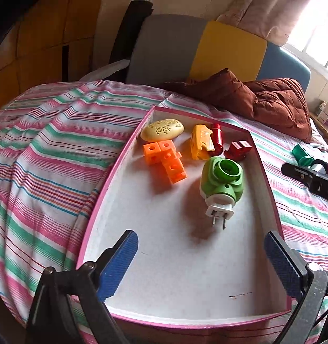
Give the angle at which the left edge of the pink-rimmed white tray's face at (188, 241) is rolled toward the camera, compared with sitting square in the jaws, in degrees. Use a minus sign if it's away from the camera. 15
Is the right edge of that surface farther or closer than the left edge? farther
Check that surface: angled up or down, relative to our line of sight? up
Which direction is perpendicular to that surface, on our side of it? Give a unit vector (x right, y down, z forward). x=0.10, y=-0.67, z=-0.73
